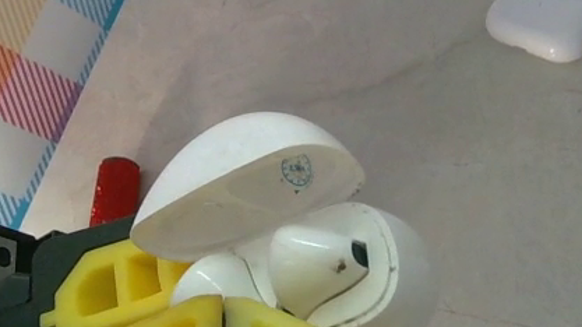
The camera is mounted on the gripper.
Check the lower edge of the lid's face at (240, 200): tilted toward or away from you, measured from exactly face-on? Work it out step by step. Normal (right, down, forward): [0.07, 0.74, -0.67]
Result: Away
